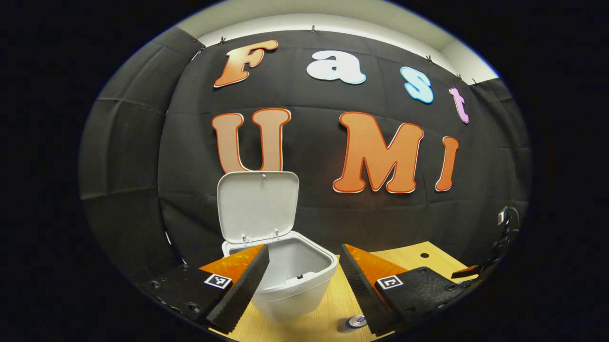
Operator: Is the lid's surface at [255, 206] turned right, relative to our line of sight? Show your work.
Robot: Normal (right, down, forward): (0.60, 0.19, -0.78)
Result: Yes.
